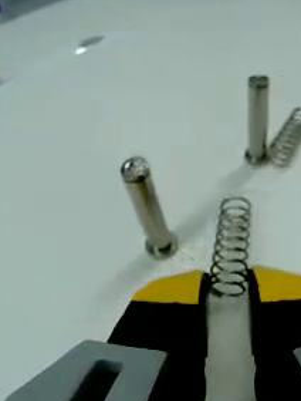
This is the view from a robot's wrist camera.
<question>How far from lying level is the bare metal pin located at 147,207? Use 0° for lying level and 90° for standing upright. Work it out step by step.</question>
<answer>Ends: upper 132,157; lower 164,257
Axis, lower to upper (right, down, forward): [-0.19, -0.65, -0.74]
Up: [-0.21, -0.64, -0.74]
Result: 89°</answer>
